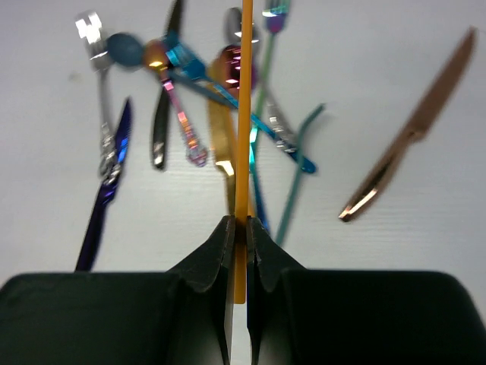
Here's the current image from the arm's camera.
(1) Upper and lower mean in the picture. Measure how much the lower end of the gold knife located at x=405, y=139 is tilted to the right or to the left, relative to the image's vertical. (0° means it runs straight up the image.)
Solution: 36° to the left
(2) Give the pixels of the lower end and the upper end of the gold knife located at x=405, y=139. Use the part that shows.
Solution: x=345, y=222 and x=484, y=31
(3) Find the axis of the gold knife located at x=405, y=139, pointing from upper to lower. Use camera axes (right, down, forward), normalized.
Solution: (-0.60, 0.80, -0.02)
